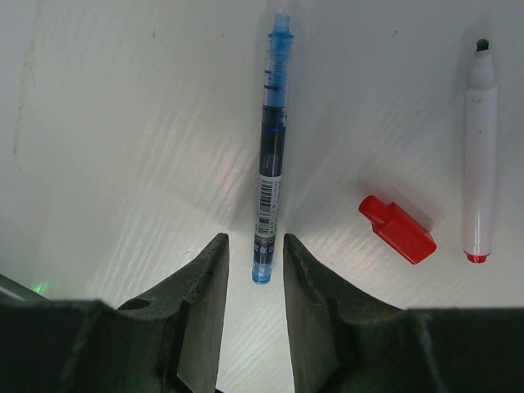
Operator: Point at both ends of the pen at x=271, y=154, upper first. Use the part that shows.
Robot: x=282, y=9 and x=261, y=284
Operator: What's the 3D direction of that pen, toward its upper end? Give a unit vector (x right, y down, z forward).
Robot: (0.06, -0.90, -0.42)
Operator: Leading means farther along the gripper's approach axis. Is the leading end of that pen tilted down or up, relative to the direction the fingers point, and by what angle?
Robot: Up by 64°.
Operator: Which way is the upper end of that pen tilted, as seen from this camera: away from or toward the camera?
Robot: Toward.
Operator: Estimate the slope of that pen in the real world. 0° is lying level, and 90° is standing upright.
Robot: 2°.
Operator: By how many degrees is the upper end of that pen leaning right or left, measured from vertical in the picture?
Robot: Right by 4°.
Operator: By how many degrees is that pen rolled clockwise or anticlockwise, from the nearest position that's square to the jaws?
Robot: Clockwise by 3°.
